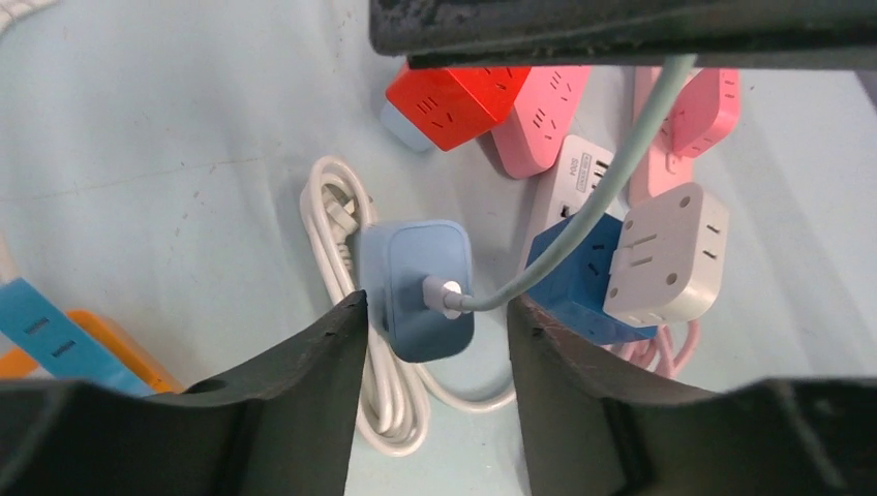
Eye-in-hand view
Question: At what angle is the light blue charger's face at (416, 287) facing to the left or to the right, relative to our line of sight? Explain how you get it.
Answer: Normal (right, down, forward): (0.33, 0.03, -0.94)
Result: 16° to the right.

